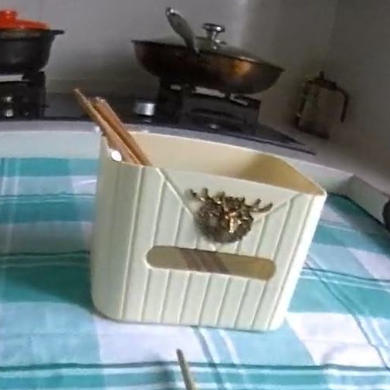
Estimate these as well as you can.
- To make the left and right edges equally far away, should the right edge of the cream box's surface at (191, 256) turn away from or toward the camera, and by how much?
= turn it toward the camera by 11 deg
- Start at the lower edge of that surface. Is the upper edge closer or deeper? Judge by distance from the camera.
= closer
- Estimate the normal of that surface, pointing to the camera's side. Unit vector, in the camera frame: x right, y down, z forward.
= (0.19, 0.34, -0.92)
